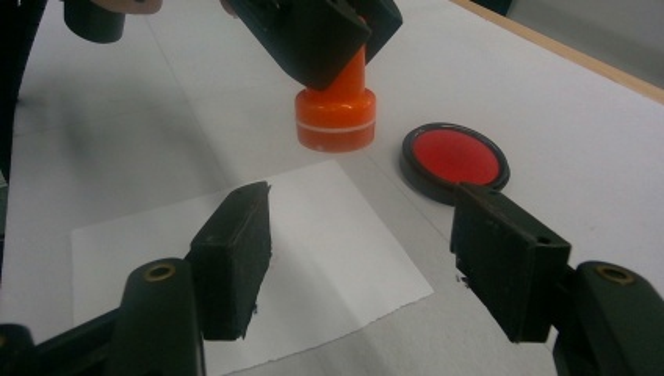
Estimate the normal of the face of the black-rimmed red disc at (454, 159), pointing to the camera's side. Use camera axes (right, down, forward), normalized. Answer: x=0.07, y=-0.69, z=-0.72
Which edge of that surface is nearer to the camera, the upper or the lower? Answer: the lower edge
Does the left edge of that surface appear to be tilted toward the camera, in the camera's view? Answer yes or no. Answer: yes
